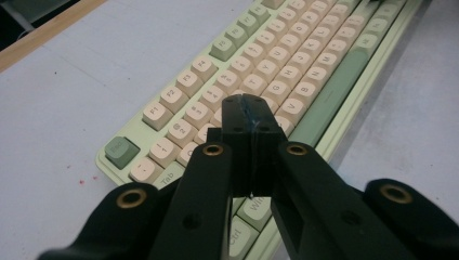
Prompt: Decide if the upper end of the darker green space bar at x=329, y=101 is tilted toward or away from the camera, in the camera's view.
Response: Away from the camera

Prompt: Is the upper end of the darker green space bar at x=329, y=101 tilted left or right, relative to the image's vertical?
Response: Right

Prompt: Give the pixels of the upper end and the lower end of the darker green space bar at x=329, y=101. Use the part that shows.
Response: x=362, y=51 and x=299, y=145

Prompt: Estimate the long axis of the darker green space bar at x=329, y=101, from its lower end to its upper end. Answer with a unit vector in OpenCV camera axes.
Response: x=0.60, y=-0.73, z=0.33

